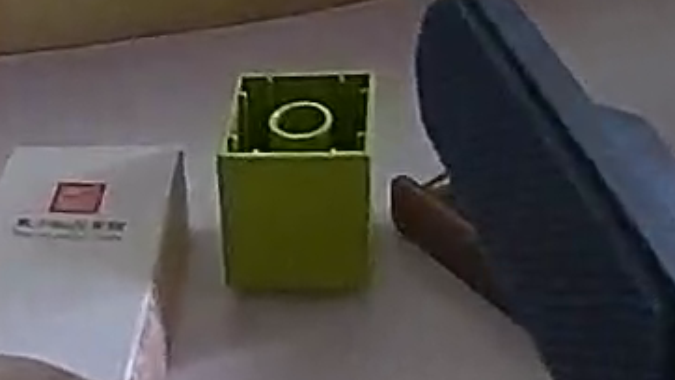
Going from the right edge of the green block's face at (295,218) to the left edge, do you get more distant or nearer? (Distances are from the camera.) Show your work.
Normal (right, down, forward): [-0.08, 0.60, -0.79]
Result: more distant

